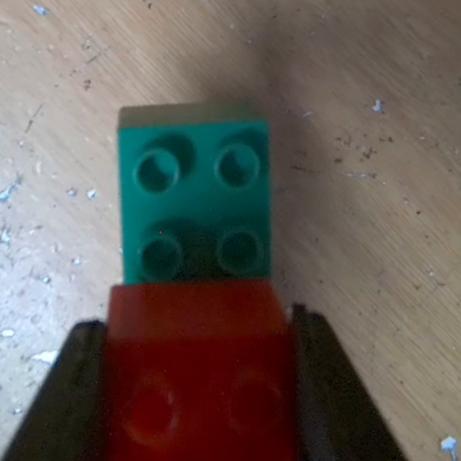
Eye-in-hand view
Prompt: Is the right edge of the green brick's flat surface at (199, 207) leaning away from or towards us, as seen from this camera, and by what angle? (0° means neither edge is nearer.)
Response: Away from us by 3 degrees

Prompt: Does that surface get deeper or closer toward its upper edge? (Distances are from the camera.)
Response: Closer

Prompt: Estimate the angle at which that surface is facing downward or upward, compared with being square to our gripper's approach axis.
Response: Upward by 30 degrees

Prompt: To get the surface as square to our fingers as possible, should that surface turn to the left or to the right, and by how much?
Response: Turn it to the left by 1 degree

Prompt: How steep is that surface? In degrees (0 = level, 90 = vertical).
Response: 10 degrees

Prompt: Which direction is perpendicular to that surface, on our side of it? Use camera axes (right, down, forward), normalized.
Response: [0.11, 0.25, -0.96]

